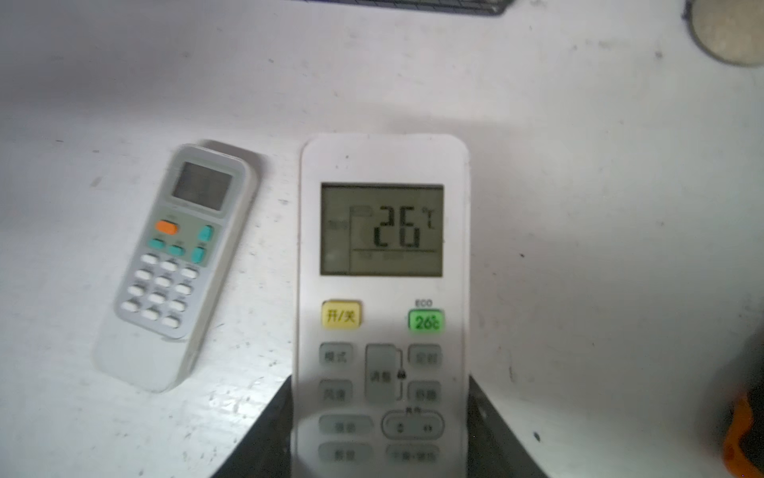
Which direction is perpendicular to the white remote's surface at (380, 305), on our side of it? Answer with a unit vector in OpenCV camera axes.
x=0.01, y=-0.03, z=-1.00
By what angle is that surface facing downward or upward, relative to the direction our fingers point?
29 deg up.
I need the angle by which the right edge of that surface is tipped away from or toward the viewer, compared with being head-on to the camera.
0 deg.
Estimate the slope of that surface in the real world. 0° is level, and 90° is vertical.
8 deg.
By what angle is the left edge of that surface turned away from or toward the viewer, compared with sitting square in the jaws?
0 deg.
